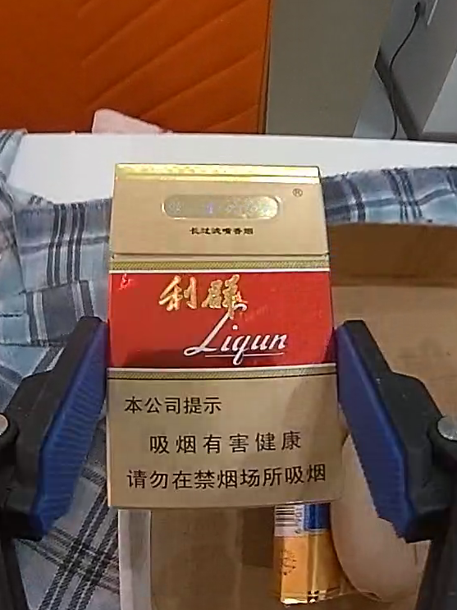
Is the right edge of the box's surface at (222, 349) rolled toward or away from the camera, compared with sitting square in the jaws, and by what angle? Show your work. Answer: Normal (right, down, forward): [0.06, -0.14, -0.99]
Line between the fingertips: [1.00, 0.00, 0.04]
Result: 1° away
